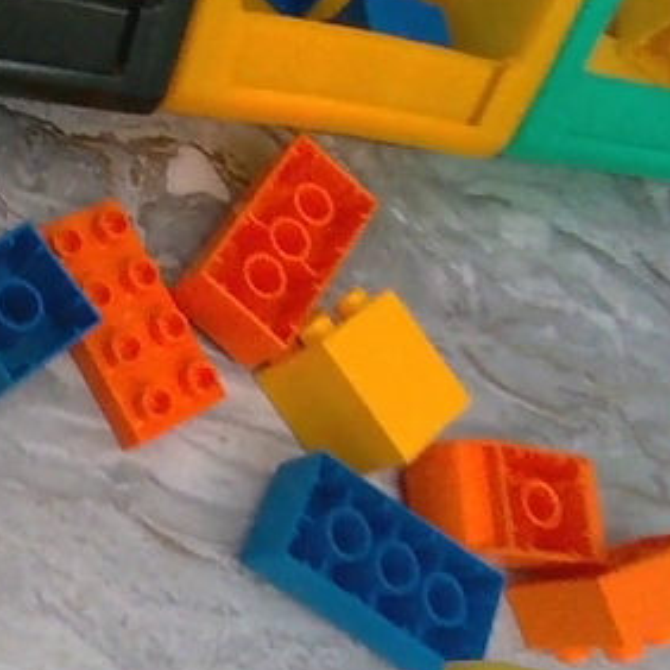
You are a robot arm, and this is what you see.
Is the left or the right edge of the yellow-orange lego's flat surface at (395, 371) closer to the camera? Left.
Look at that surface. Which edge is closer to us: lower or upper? Lower.
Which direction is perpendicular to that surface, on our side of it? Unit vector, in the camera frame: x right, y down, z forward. (0.60, -0.31, -0.74)
